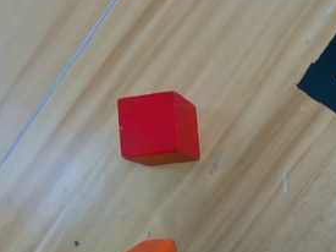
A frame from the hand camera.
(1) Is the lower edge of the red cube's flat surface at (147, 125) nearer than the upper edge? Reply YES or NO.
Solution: YES
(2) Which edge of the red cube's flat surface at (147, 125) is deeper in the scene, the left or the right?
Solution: left
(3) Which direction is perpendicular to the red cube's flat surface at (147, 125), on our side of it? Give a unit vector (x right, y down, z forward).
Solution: [-0.38, -0.20, -0.91]
